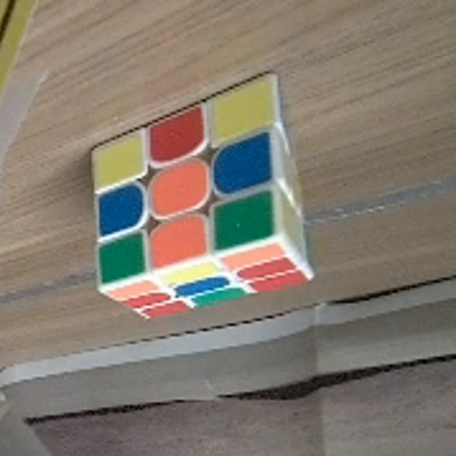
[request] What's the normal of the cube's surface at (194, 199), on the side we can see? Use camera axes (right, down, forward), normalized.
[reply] (-0.20, -0.30, -0.93)
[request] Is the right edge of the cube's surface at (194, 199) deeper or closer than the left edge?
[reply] Closer.
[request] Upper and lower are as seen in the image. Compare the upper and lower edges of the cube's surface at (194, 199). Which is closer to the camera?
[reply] Lower.
